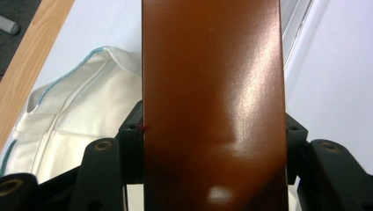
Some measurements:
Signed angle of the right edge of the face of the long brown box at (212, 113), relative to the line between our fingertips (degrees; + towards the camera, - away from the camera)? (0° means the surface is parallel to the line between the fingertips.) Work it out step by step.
Normal (right, down, forward): [-0.03, -0.05, -1.00]
Line between the fingertips: [1.00, 0.00, 0.00]
Result: 2
